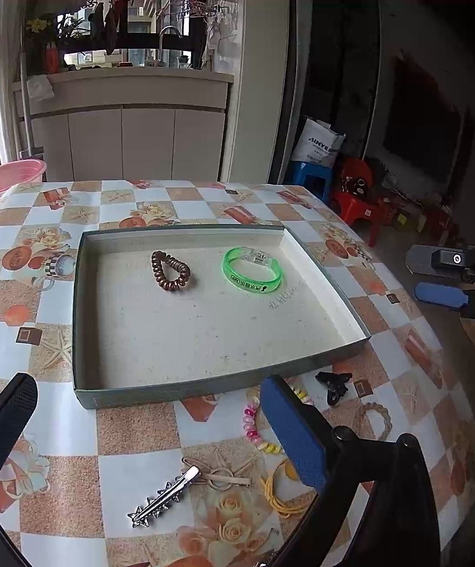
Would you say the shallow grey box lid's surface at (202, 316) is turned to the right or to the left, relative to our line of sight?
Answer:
To the right.
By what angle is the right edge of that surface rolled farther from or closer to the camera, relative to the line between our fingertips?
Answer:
0°.
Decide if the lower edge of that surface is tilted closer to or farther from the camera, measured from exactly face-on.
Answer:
Closer to the camera.
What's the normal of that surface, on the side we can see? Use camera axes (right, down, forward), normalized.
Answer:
x=0.24, y=-0.73, z=-0.64
